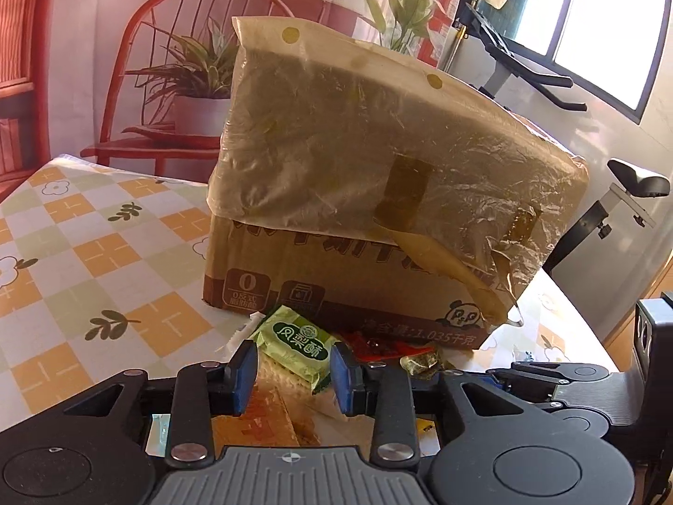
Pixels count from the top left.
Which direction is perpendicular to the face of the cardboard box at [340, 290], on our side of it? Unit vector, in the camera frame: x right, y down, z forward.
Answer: x=0.08, y=0.59, z=-0.80
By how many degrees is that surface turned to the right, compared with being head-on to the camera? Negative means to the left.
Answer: 7
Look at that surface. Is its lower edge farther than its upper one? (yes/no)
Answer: yes
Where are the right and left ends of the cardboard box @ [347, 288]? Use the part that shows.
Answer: [491, 319] and [203, 255]
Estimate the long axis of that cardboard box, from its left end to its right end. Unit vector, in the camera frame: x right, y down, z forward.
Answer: x=0.94, y=0.23, z=0.26
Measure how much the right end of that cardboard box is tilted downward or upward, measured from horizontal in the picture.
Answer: 13 degrees downward
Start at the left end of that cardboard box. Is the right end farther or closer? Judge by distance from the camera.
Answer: farther
